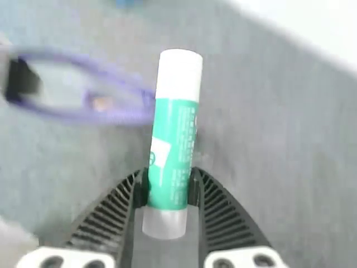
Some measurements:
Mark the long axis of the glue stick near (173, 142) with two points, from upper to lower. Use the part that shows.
(181, 49) and (164, 239)
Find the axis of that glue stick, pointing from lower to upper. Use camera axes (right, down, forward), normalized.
(0.09, -1.00, -0.01)
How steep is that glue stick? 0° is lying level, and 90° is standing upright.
30 degrees
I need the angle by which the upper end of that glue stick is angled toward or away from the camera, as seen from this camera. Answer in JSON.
{"direction": "toward", "degrees": 3}
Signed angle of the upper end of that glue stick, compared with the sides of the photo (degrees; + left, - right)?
-5
